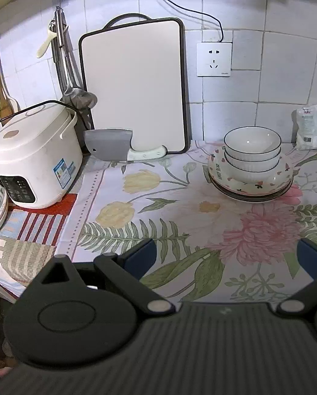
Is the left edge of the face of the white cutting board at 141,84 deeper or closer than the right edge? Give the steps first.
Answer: Normal (right, down, forward): [-0.17, 0.64, -0.75]
Result: deeper
